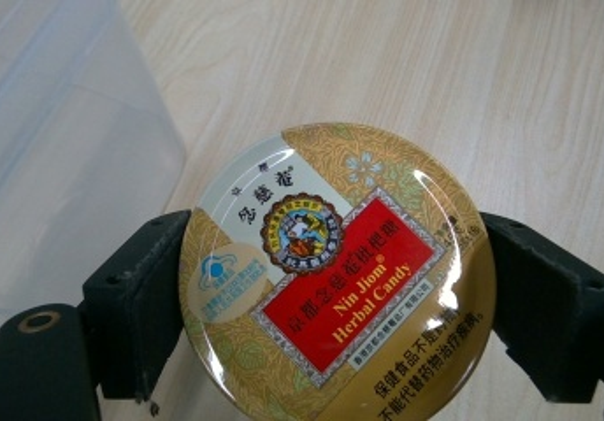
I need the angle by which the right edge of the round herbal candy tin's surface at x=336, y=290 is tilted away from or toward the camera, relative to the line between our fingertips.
0 degrees.
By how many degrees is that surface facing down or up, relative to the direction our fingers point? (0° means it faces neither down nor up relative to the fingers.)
Up by 27 degrees.
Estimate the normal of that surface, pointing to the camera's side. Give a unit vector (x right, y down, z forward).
(0.01, -0.17, -0.99)
